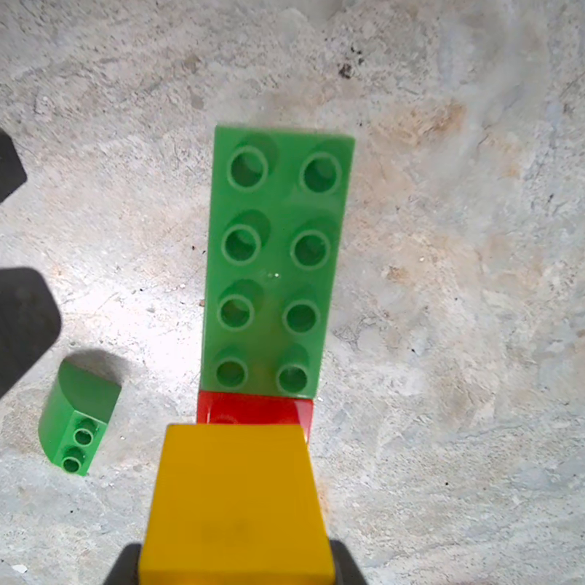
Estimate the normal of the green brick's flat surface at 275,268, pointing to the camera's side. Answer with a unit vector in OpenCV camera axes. [0.12, 0.37, -0.92]
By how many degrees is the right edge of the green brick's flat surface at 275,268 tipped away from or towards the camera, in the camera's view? Away by 5°.
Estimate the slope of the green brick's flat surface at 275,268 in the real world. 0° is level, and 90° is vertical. 1°.
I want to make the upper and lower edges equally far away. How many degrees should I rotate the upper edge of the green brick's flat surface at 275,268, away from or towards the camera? Turn it away from the camera by 19°.
